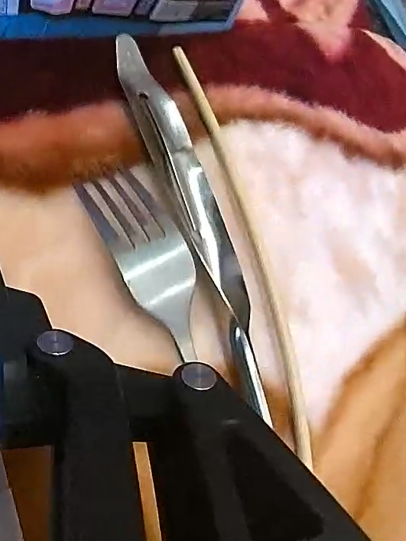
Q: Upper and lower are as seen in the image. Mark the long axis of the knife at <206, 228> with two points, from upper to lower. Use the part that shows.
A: <117, 37> and <263, 428>
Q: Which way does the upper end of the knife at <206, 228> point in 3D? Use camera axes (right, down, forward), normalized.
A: x=-0.36, y=-0.92, z=0.13
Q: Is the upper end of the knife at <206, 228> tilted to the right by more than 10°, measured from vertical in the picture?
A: no
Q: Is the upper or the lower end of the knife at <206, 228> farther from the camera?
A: upper
